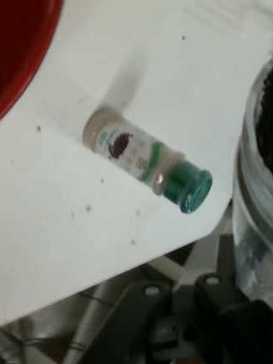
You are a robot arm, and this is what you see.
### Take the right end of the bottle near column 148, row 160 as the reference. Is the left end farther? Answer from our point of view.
yes

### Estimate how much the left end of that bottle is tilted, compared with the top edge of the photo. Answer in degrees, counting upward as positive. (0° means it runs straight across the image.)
34

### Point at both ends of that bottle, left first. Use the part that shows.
column 89, row 119 and column 205, row 198

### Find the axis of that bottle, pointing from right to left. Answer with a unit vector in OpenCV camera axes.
x=-0.74, y=-0.53, z=0.41

